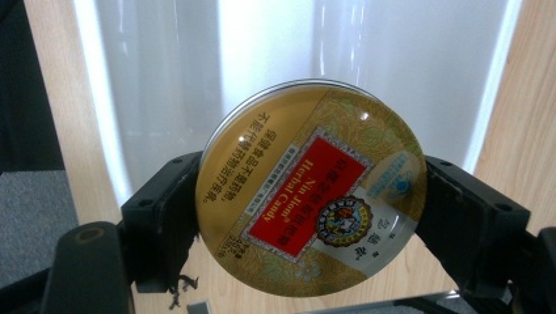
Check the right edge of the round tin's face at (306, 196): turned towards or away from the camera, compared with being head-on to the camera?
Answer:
Away
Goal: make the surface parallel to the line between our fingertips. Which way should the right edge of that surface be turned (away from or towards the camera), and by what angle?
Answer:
Turn it towards the camera by 4°
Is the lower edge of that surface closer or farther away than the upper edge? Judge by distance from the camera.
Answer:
Farther away
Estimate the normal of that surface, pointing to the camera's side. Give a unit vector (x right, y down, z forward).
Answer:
(0.07, 0.28, -0.96)
